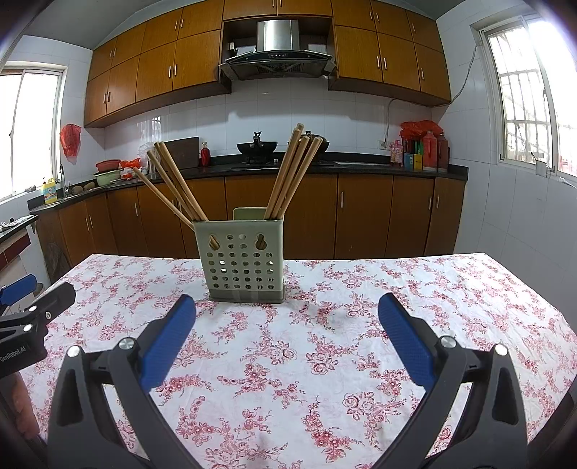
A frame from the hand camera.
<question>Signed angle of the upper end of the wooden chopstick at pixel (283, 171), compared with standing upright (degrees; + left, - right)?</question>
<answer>-19</answer>
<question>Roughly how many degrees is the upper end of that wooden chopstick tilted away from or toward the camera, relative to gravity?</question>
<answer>21 degrees toward</answer>
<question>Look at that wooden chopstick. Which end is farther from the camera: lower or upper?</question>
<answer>Lower</answer>
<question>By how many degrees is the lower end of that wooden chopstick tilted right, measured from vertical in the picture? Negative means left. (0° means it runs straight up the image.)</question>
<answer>-20</answer>
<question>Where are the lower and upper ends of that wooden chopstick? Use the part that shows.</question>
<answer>(266, 219) and (300, 123)</answer>
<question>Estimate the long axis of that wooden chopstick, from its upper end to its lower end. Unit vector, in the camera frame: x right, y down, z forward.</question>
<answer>[-0.31, 0.70, 0.65]</answer>
